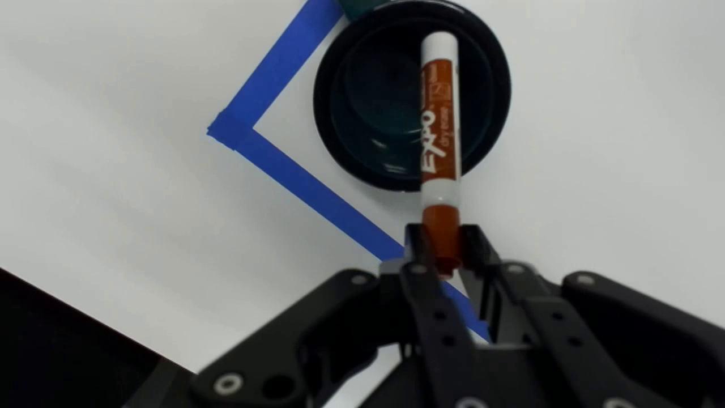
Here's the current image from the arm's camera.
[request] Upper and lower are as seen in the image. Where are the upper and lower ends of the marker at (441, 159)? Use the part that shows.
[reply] (438, 31) and (443, 279)
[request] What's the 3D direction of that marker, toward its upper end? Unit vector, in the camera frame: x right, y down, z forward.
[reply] x=0.03, y=-0.96, z=0.27
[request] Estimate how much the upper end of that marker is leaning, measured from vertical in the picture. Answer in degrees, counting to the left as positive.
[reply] 1
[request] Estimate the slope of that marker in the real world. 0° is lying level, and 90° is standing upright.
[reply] 41 degrees
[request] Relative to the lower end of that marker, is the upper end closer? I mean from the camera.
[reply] No
